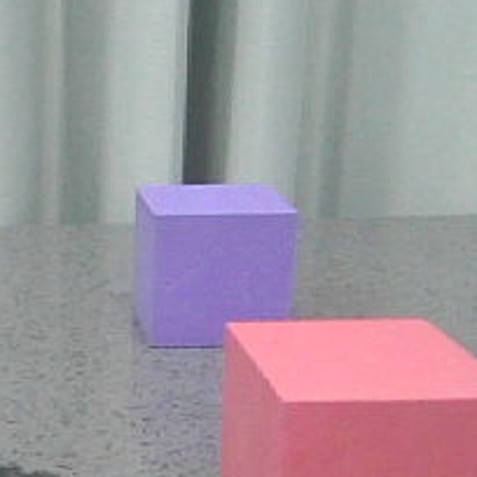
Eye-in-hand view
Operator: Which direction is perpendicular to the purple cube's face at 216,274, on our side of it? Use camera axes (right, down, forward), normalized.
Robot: (0.23, 0.28, -0.93)
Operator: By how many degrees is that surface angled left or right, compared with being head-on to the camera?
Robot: right by 13°
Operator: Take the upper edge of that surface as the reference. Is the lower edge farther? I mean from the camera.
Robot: yep
